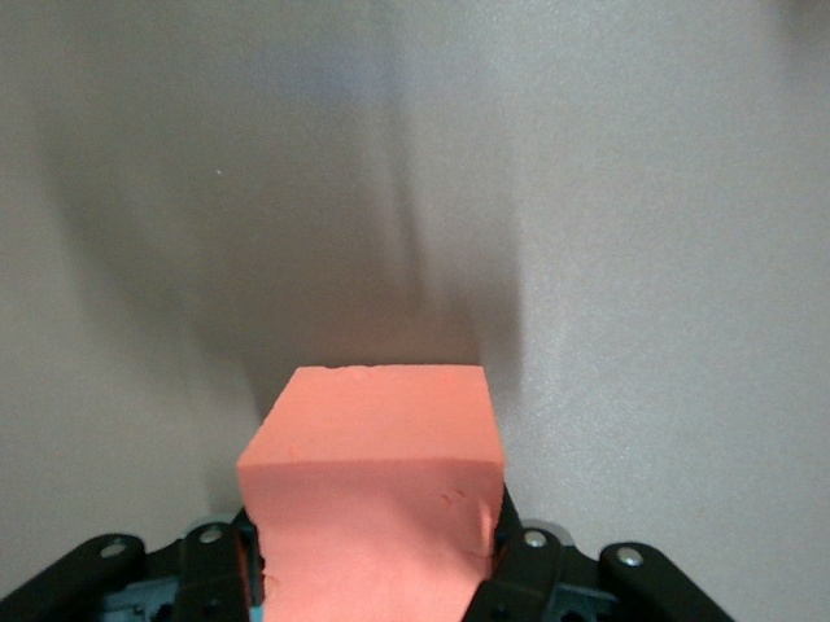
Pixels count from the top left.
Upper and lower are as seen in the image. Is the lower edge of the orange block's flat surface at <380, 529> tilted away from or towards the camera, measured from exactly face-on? Away.
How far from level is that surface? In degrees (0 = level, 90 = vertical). 4°.
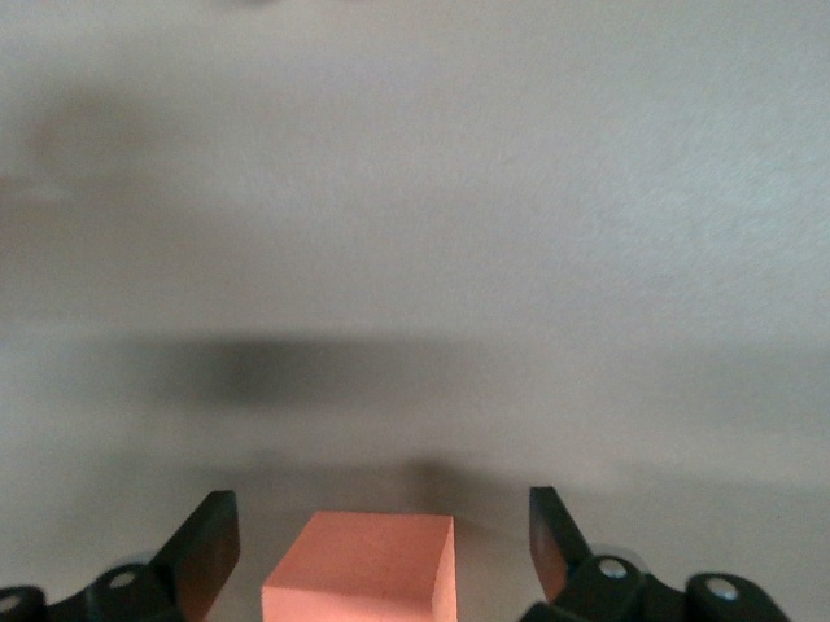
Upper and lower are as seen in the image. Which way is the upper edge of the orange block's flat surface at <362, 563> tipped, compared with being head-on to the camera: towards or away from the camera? Away.
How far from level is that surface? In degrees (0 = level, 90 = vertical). 87°.
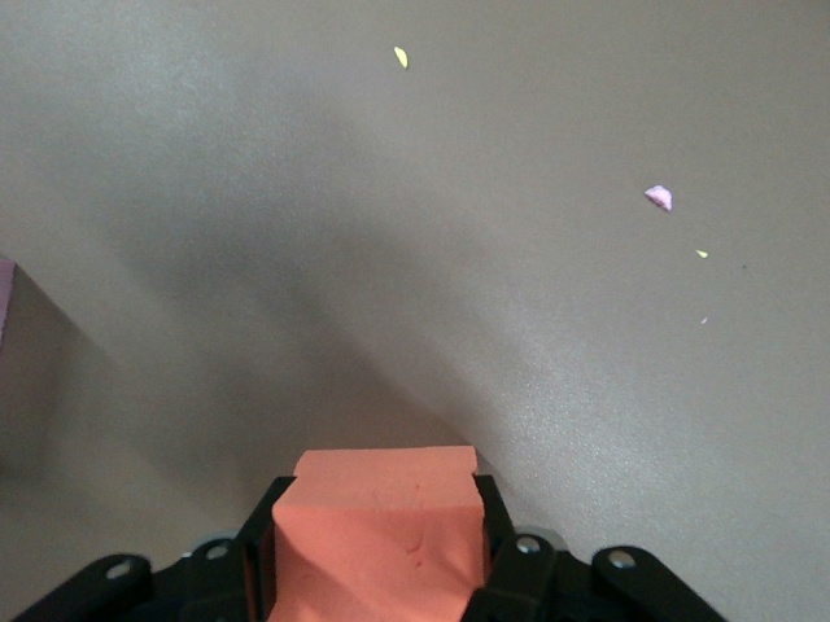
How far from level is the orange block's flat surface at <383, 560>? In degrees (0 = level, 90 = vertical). 4°.
